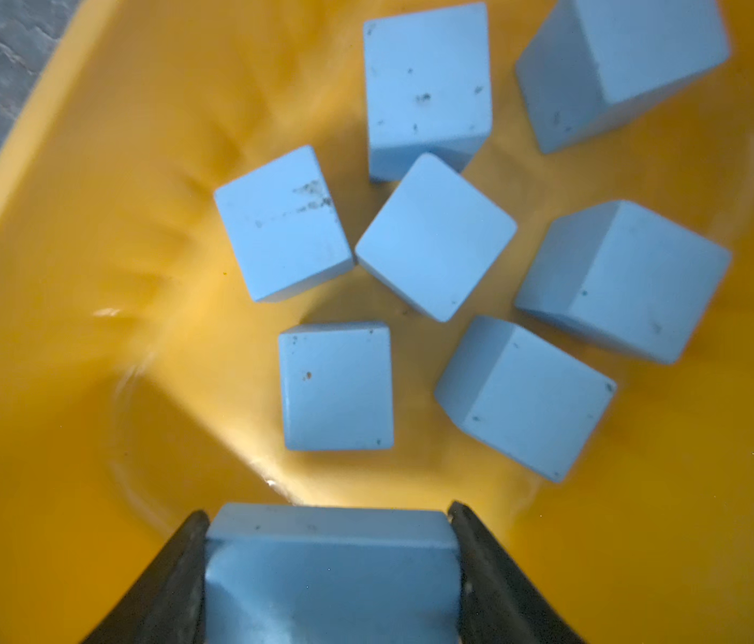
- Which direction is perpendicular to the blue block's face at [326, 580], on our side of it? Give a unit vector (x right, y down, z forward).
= x=0.14, y=-0.04, z=-0.99
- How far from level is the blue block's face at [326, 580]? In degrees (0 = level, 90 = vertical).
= 8 degrees
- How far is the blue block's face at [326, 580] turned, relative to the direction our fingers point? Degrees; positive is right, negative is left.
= 0
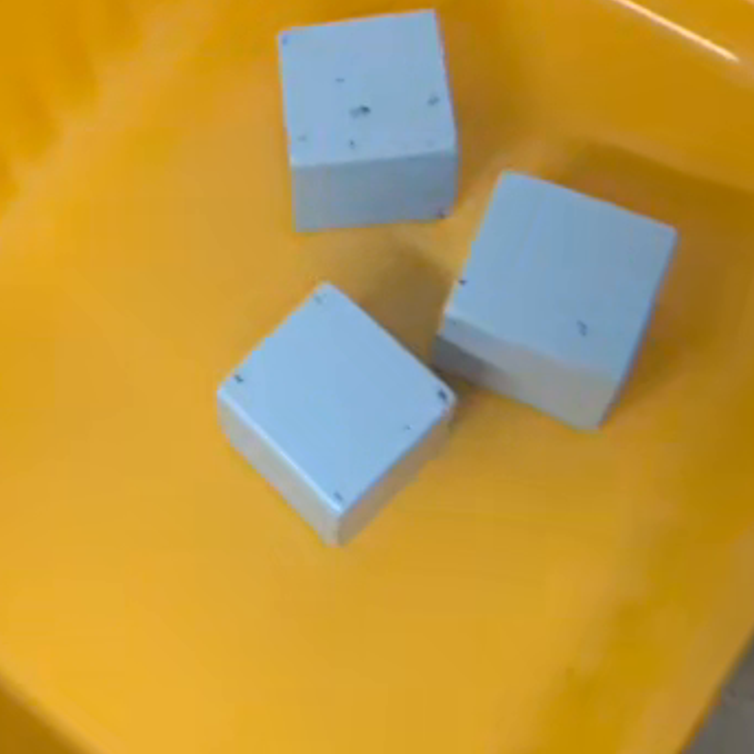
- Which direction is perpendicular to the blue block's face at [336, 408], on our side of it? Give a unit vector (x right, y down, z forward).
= x=0.04, y=-0.30, z=-0.95
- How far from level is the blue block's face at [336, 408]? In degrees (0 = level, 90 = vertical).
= 2 degrees
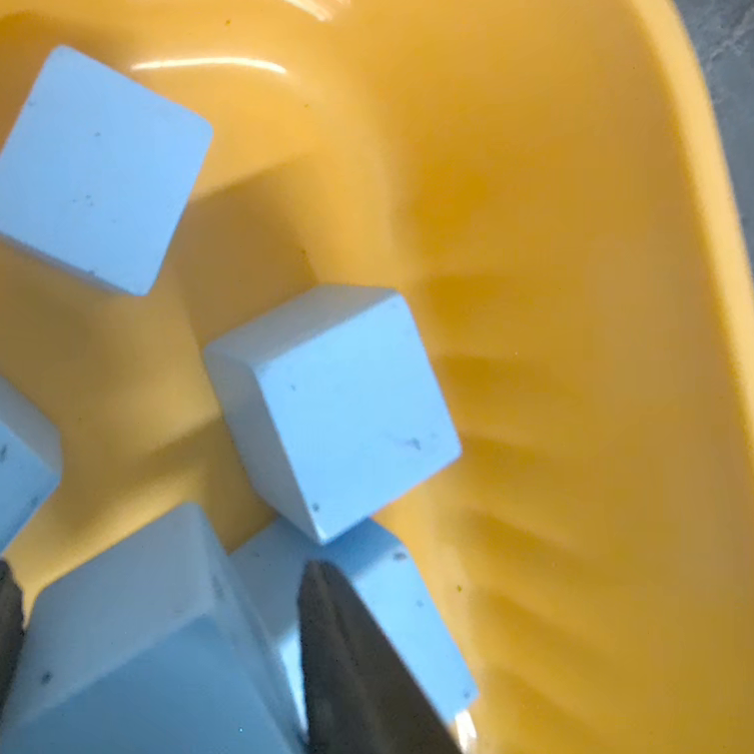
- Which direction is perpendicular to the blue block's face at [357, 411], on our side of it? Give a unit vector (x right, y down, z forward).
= x=0.50, y=0.15, z=-0.85
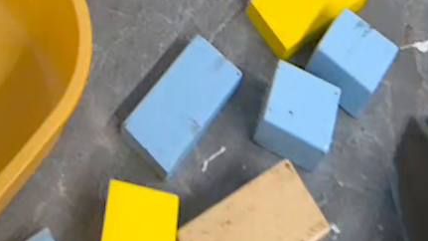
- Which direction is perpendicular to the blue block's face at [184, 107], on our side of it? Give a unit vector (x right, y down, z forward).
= x=0.17, y=-0.34, z=-0.92
